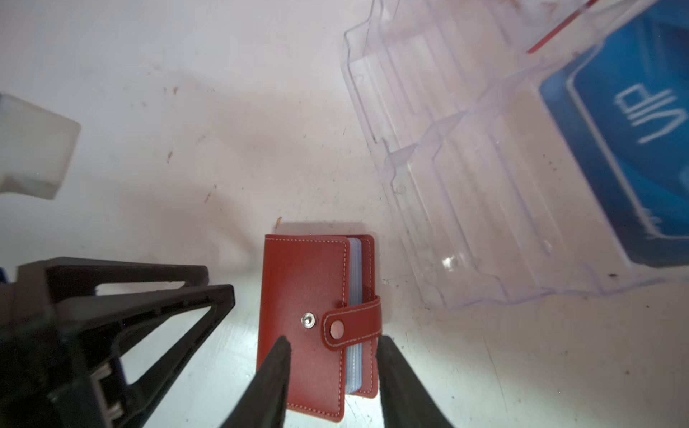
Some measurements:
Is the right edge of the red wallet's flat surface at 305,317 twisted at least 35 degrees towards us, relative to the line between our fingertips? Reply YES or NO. NO
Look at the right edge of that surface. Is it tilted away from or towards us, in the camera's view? towards us
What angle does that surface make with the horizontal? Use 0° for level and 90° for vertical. 10 degrees
